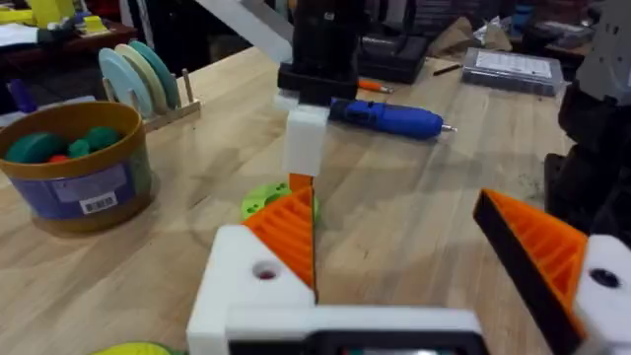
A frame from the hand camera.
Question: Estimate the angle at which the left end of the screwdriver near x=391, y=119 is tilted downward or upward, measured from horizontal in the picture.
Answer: up by 10°

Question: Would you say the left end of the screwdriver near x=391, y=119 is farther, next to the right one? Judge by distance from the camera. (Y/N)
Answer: Y

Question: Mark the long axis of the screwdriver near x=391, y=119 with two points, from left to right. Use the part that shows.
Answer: x=330, y=107 and x=456, y=131

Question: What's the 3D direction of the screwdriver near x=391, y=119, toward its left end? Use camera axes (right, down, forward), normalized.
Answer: x=-0.92, y=-0.24, z=0.32

